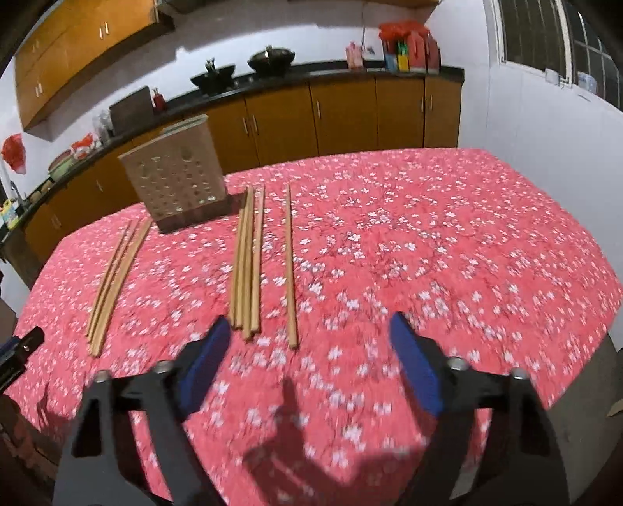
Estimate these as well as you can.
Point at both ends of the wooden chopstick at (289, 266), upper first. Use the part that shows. (287, 184) and (293, 348)
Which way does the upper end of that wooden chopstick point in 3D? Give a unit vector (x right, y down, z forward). x=-0.09, y=-0.68, z=0.73
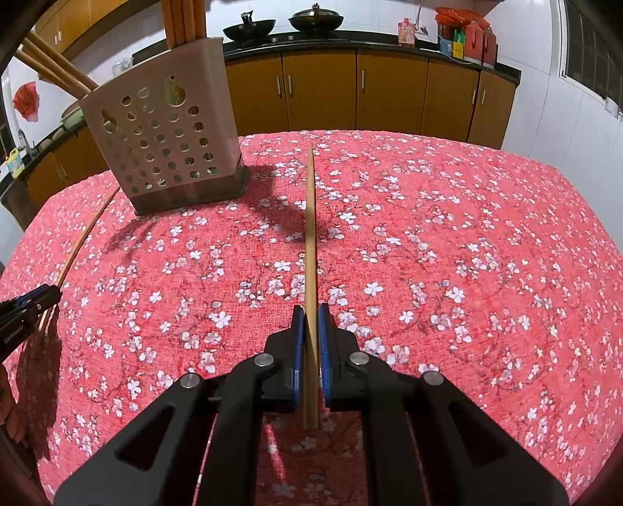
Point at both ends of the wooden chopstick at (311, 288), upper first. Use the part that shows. (310, 145) and (312, 429)
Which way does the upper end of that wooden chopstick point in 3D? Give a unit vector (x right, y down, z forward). x=-0.01, y=-0.76, z=0.65
